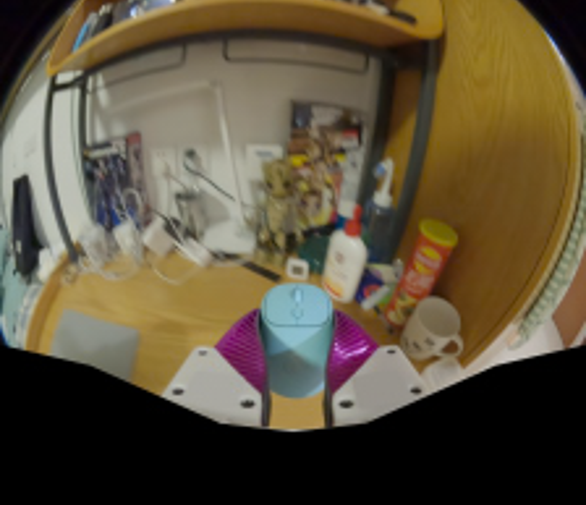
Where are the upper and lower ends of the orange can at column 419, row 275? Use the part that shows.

column 445, row 224 and column 388, row 323

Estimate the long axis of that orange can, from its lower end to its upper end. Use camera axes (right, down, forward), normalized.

x=0.12, y=-0.77, z=-0.63

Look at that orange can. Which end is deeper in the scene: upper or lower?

The lower end

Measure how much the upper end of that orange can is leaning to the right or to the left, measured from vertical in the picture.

30 degrees to the right

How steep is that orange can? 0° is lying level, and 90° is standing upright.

87 degrees

